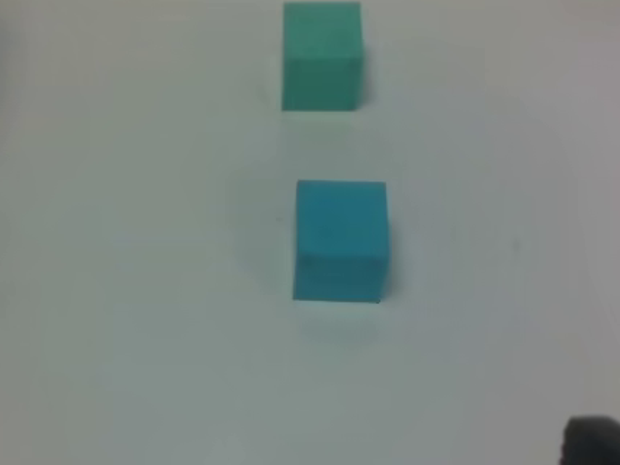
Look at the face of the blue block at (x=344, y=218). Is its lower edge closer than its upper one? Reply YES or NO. YES
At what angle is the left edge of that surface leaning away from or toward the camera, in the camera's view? 8° toward the camera
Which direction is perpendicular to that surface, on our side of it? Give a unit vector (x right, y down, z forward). (0.08, -0.60, -0.79)
